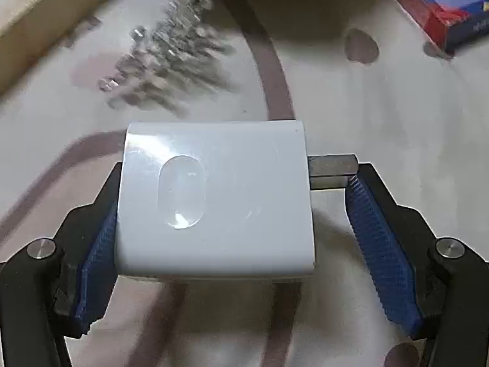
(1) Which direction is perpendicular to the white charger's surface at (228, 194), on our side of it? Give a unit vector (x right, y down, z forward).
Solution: (0.07, -0.40, -0.91)
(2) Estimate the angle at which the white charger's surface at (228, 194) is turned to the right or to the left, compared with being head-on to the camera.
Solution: 2° right
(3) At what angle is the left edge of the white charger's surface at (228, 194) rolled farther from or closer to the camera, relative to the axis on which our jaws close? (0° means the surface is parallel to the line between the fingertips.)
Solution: 4° closer
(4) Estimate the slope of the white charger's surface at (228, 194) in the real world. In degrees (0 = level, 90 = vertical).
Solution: 11°
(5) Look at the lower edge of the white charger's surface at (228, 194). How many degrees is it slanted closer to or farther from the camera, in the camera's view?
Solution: 22° closer
